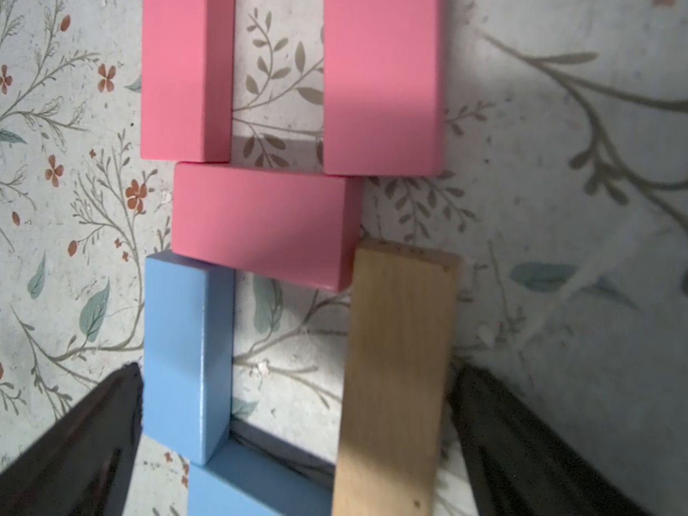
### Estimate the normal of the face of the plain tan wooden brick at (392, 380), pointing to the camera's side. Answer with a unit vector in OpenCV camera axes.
(-0.35, 0.20, -0.91)

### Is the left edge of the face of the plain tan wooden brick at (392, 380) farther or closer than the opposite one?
Farther.

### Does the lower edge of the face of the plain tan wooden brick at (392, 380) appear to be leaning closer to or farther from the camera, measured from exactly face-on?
Farther.

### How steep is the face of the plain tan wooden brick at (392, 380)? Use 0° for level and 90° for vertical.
1 deg.

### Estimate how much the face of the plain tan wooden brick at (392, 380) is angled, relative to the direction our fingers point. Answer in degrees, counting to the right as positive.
-29

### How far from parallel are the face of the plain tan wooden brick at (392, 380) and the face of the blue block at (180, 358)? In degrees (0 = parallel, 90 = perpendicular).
1 deg.

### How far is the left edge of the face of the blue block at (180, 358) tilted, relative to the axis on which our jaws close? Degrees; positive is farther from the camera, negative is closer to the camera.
27

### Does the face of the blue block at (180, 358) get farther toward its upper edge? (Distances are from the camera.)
No.

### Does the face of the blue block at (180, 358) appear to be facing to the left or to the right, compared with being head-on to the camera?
Left.

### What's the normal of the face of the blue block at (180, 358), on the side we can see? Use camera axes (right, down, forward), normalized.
(-0.36, 0.21, -0.91)

